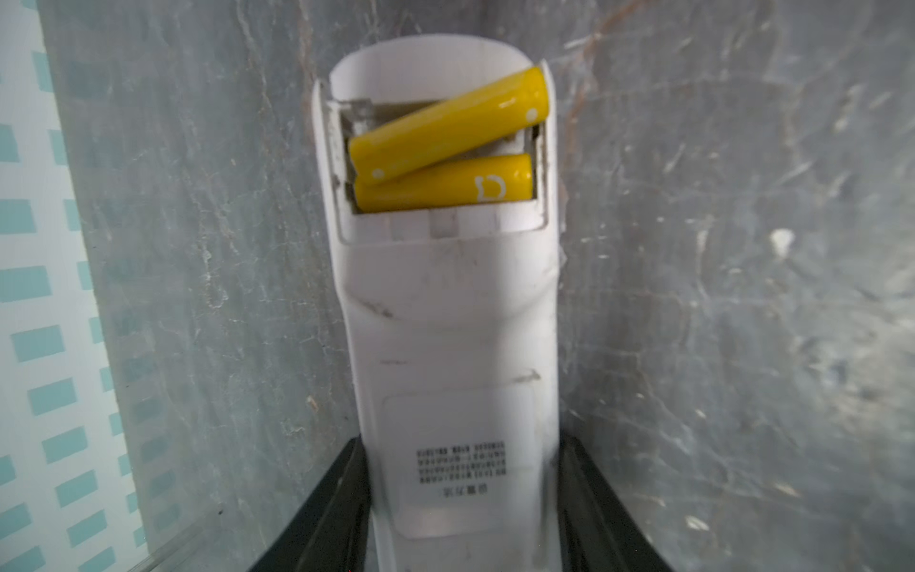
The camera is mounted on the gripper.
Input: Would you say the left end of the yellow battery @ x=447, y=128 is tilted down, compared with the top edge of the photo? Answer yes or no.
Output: Yes
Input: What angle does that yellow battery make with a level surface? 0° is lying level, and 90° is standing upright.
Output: 23 degrees
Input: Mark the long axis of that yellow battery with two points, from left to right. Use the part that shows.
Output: x=353, y=166 and x=546, y=88
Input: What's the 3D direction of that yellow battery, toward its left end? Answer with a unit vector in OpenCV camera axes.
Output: x=-0.94, y=0.29, z=0.16
